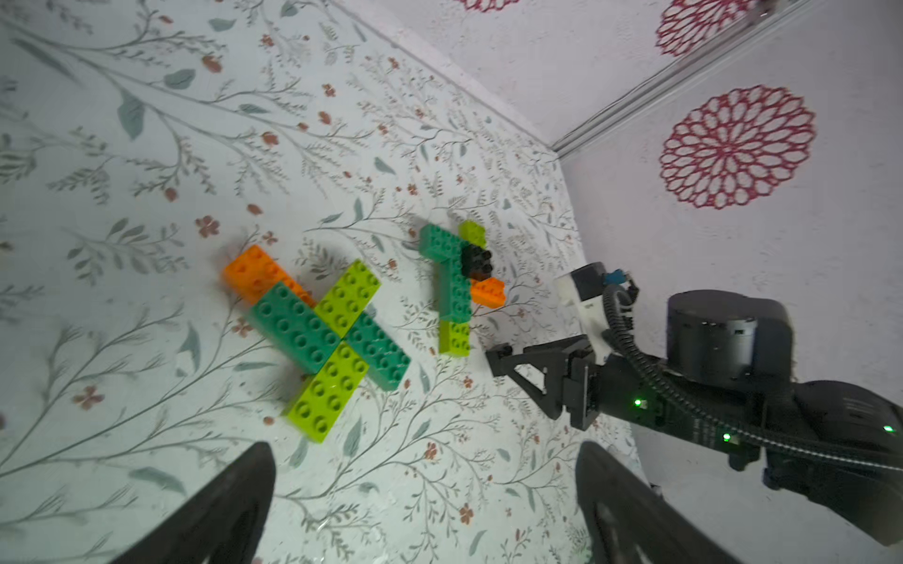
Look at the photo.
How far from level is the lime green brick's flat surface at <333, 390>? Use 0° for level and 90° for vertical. 2 degrees
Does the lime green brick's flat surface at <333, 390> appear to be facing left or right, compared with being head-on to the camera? right
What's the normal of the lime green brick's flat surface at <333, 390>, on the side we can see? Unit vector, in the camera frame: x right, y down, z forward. (0.67, -0.33, -0.66)
